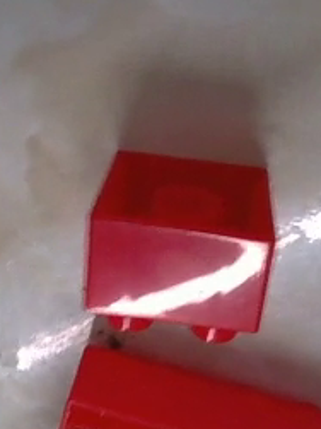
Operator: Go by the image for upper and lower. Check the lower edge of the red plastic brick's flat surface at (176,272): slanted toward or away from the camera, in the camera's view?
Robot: away
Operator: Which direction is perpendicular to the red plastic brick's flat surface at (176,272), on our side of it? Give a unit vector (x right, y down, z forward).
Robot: [-0.09, 0.42, -0.90]
